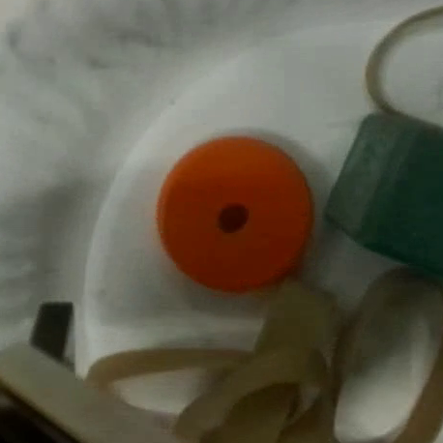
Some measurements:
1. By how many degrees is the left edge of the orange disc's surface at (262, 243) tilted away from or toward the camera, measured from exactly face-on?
3 deg toward
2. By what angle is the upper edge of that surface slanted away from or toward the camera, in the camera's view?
11 deg toward
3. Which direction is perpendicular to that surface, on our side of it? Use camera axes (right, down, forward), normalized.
x=0.00, y=0.17, z=-0.99
